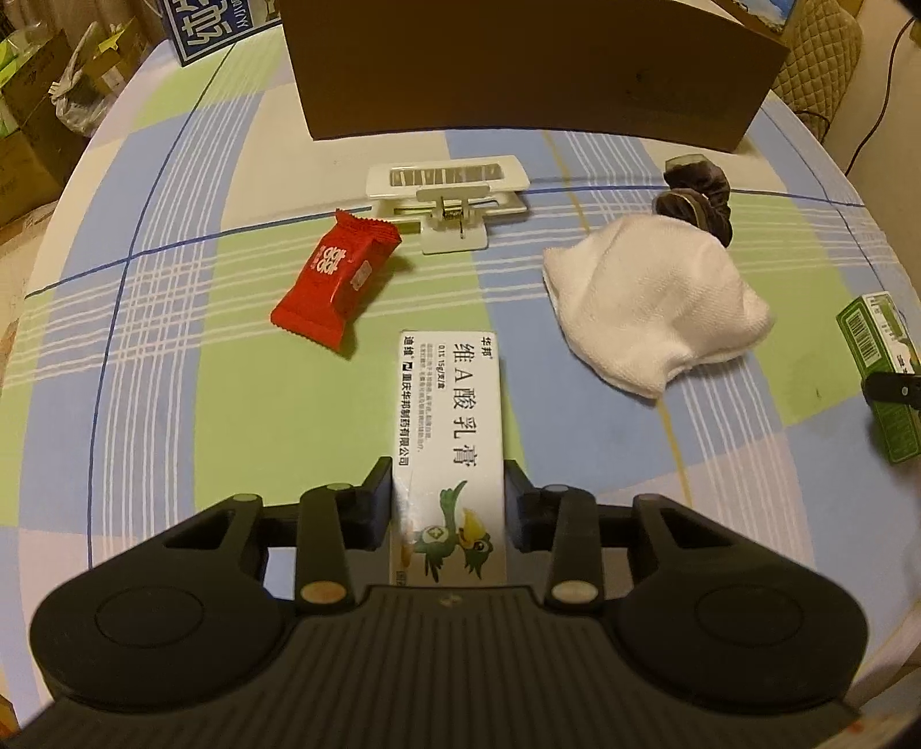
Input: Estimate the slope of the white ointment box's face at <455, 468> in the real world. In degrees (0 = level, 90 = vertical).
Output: 2°
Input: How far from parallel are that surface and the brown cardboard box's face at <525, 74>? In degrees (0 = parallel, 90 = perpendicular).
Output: 86°
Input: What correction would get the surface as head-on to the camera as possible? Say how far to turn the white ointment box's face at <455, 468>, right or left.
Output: turn it left by 2°
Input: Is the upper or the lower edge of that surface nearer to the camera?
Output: the lower edge
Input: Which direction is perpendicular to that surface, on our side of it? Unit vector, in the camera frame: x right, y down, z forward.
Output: [0.04, -0.41, -0.91]
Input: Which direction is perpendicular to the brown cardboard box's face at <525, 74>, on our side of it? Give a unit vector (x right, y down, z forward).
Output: [0.10, 0.93, -0.35]
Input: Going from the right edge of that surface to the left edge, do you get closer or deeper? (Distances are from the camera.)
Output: closer
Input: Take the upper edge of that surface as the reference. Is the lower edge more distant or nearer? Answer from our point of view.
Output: more distant
